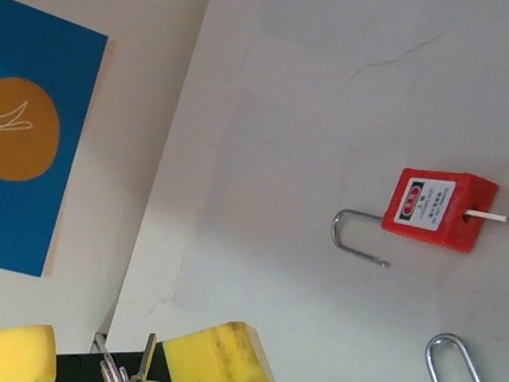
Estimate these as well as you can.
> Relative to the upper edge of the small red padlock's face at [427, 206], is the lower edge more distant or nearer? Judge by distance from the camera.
Nearer.
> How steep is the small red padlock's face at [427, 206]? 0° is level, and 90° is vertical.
1 degree.
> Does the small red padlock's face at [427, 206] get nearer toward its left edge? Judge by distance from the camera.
No.
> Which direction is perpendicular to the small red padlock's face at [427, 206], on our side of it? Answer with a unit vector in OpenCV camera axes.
[-0.83, -0.28, -0.49]
